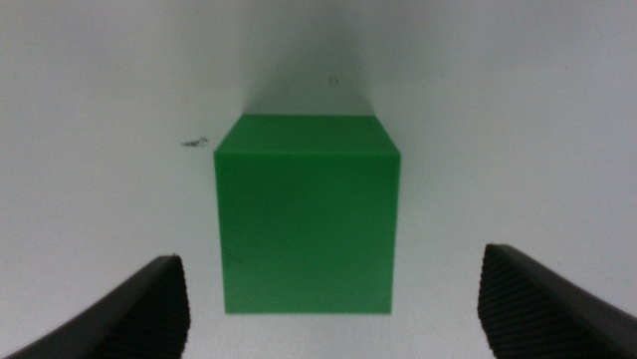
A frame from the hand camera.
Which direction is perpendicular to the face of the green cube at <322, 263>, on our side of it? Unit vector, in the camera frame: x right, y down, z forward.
(0.07, 0.28, -0.96)
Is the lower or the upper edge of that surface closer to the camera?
upper
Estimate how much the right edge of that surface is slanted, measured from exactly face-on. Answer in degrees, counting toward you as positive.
-5
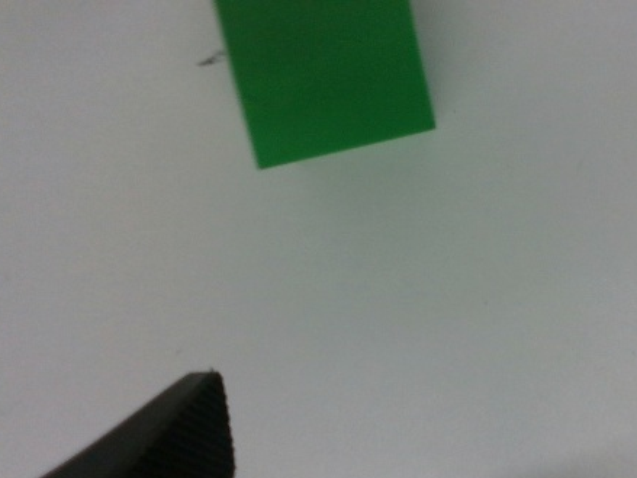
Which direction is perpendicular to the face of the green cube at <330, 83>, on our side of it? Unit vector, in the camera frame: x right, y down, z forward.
(-0.10, 0.15, -0.98)
